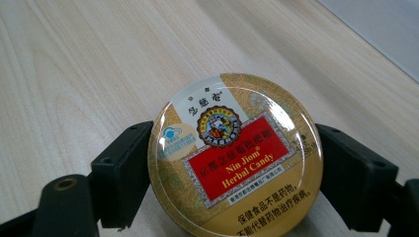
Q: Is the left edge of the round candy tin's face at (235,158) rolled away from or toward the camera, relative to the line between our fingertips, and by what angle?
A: 3 degrees away from the camera.
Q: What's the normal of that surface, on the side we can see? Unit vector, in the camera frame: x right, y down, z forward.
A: [-0.04, -0.31, -0.95]
